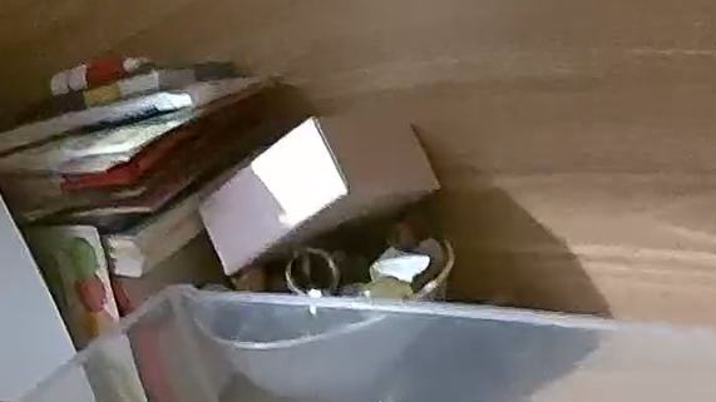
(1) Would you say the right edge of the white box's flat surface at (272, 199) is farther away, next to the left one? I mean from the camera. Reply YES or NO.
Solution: NO
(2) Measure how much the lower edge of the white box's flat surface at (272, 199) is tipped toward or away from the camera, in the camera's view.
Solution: 8° away
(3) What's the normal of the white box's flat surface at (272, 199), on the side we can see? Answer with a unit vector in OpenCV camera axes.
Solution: x=-0.54, y=0.09, z=-0.83
